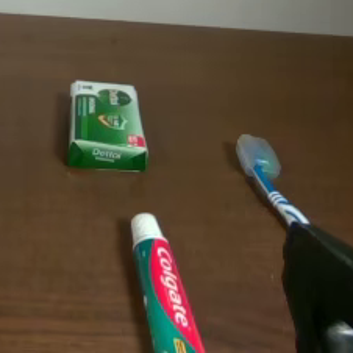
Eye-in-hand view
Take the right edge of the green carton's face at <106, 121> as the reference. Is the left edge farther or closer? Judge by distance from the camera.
Closer
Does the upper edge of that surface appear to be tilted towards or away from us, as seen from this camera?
Away
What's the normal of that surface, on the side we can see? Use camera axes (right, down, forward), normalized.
x=0.21, y=-0.73, z=-0.65
